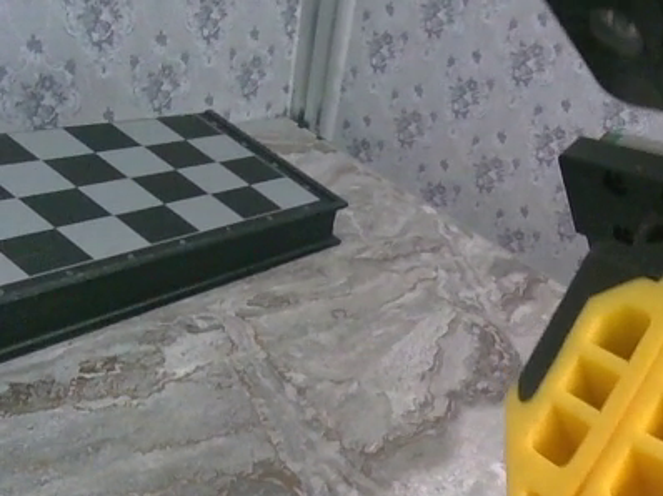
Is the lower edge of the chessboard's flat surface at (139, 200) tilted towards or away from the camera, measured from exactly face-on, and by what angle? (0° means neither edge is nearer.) 59 degrees towards
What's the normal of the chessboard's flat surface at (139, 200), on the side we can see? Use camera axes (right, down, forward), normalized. [0.18, -0.83, -0.53]
